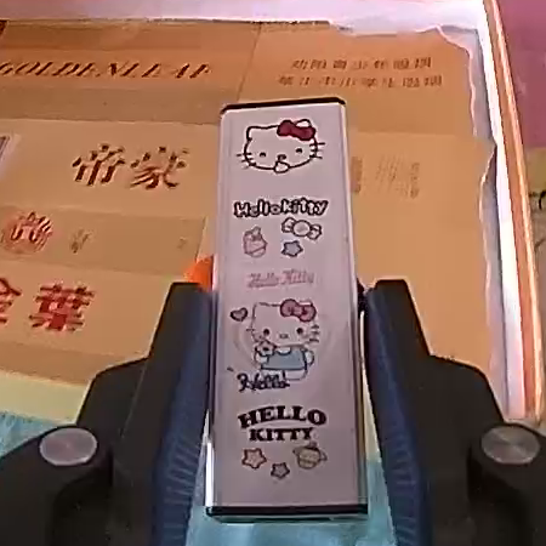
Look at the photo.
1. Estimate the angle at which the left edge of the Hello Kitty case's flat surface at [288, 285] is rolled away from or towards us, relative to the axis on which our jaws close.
away from us by 6°
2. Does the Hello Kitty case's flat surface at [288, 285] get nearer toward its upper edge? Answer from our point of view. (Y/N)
N
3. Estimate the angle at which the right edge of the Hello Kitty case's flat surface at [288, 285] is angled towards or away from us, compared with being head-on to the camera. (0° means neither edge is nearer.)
towards us by 6°
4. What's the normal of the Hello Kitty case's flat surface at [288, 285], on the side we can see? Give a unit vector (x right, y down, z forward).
[-0.12, -0.39, -0.91]
